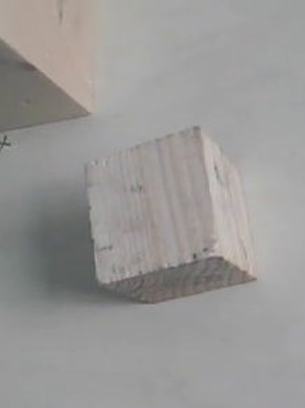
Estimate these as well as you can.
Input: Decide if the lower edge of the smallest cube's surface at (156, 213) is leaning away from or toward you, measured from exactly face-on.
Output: toward
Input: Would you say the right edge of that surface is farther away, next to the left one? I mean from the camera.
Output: no
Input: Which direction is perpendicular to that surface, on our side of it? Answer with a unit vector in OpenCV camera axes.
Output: (-0.38, -0.29, -0.88)
